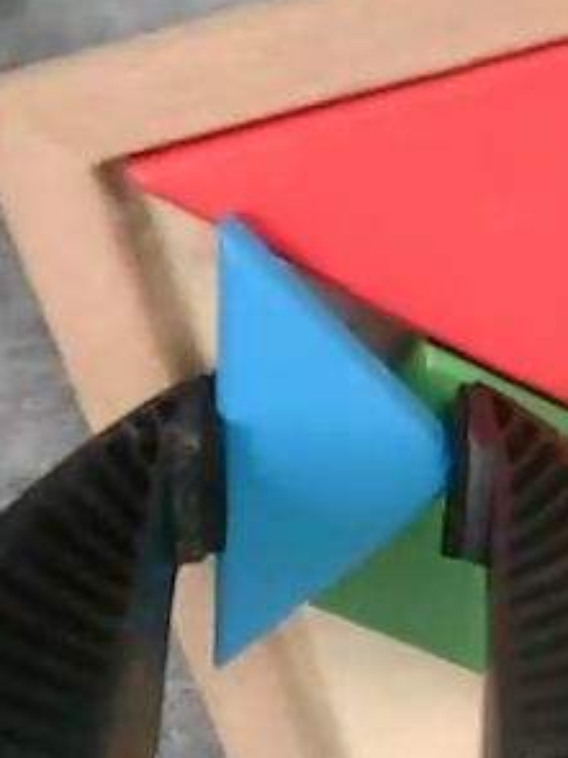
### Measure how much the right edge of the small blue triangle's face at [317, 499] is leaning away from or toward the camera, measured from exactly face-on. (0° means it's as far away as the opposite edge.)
3° toward the camera

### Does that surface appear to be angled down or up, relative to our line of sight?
down

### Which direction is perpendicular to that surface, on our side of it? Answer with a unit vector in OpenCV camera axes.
x=-0.07, y=0.49, z=-0.87

